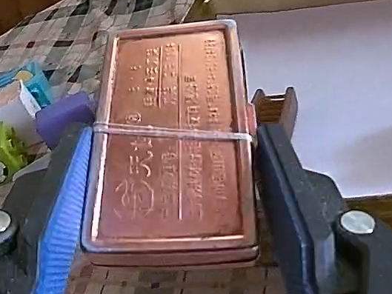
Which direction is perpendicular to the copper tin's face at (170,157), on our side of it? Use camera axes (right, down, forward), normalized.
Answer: x=-0.11, y=-0.49, z=-0.86
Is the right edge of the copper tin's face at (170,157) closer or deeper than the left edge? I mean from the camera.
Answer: closer
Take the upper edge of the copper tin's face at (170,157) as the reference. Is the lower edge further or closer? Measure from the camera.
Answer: closer
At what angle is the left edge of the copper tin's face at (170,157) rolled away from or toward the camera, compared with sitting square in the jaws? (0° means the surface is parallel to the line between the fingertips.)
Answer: 9 degrees away
